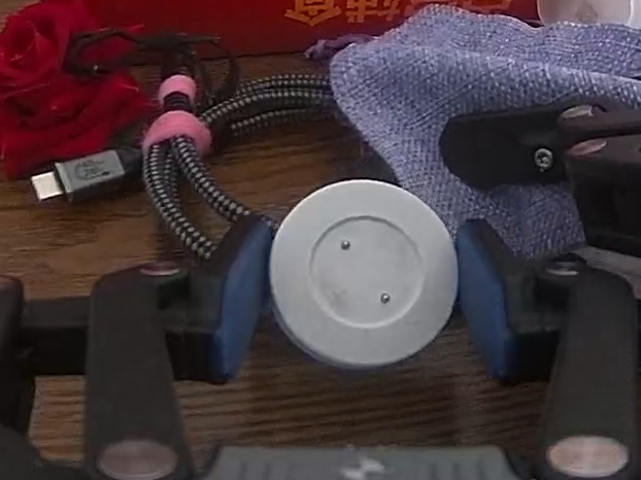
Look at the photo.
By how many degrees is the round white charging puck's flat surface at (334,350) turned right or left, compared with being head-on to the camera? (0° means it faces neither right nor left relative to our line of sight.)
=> left by 4 degrees
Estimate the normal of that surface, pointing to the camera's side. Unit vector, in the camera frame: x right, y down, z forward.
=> [-0.09, -0.23, -0.97]
